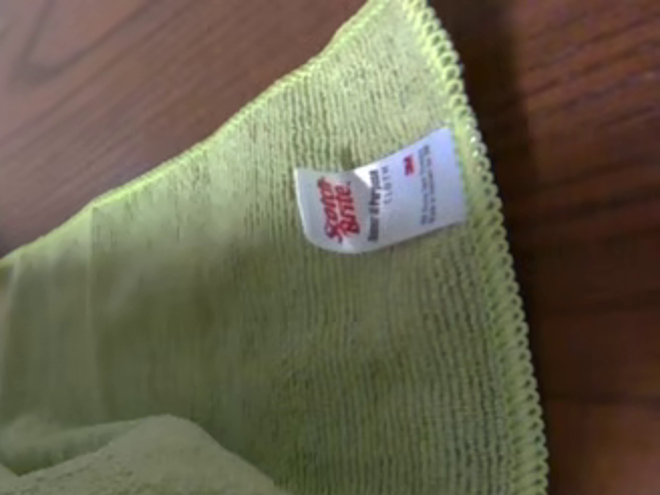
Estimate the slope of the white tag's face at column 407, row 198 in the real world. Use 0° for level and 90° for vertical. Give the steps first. Normal (right, down, forward): x=-0.61, y=-0.13, z=-0.78
Up: x=-0.64, y=-0.19, z=-0.74
Result: 4°
